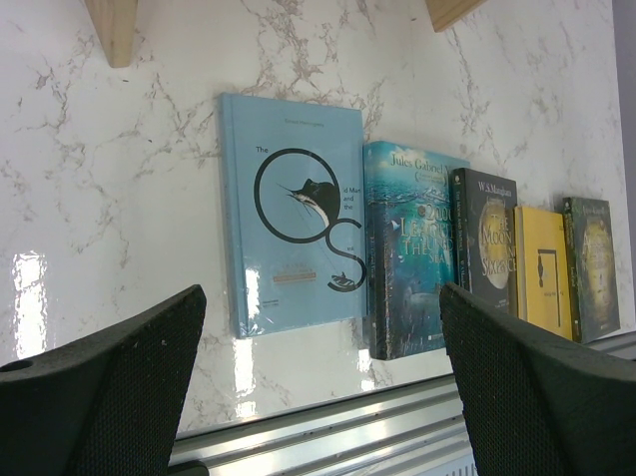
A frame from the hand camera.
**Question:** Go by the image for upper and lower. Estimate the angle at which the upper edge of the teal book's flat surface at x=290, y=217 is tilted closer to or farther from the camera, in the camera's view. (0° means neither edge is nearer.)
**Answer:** 7 degrees farther from the camera

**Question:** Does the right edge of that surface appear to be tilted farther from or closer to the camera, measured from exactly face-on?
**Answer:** farther from the camera

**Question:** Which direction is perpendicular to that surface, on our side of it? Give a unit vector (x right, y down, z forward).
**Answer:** x=0.47, y=-0.07, z=-0.88

